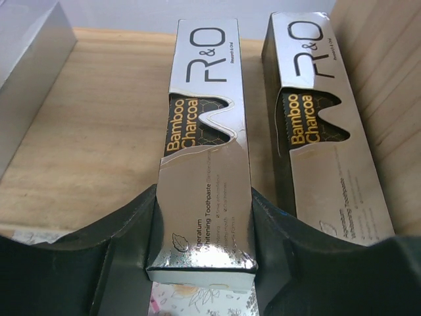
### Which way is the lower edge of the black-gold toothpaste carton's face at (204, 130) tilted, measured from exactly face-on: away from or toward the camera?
Toward

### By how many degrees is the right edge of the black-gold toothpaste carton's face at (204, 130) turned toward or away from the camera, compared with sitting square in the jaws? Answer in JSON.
{"direction": "toward", "degrees": 2}

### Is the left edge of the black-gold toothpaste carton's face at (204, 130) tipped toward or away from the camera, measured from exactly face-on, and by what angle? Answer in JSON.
{"direction": "away", "degrees": 2}

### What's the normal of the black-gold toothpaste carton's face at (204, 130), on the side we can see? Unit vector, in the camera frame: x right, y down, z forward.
x=-0.01, y=-0.53, z=-0.85

